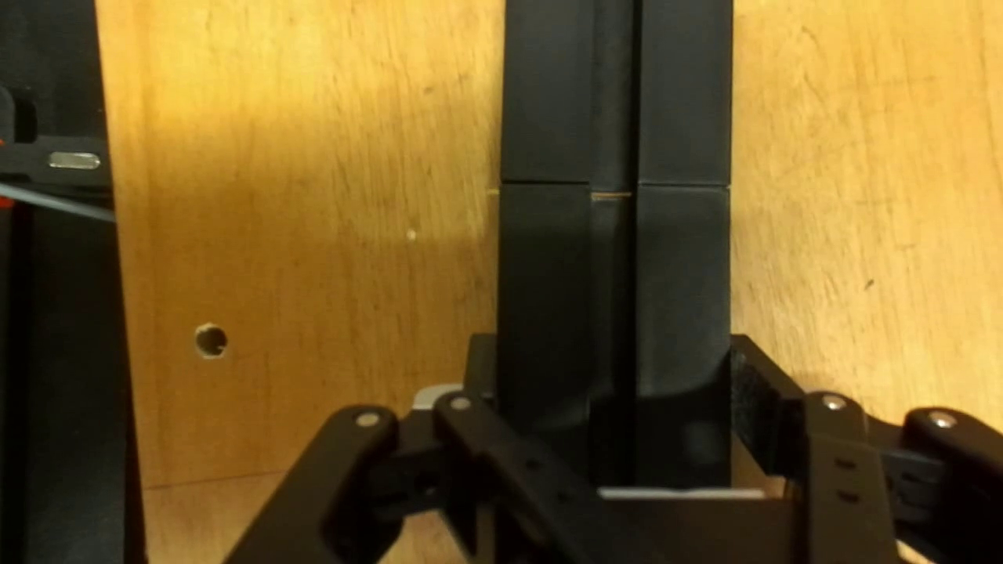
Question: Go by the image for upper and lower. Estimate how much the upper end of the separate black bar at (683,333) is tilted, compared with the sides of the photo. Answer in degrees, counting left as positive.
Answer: -2

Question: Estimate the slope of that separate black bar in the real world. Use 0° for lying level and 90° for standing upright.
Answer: 4 degrees

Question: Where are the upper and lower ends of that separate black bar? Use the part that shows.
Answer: (687,183) and (679,489)

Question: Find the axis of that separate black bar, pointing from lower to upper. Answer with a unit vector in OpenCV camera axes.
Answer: (0.02, -1.00, -0.02)

